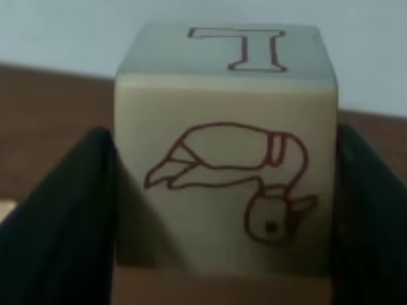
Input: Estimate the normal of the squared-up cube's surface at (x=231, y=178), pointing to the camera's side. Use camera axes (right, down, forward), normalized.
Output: x=-0.10, y=0.43, z=-0.90
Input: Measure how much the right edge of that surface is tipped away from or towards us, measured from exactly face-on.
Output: 4° towards
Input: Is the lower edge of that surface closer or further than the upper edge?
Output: Further
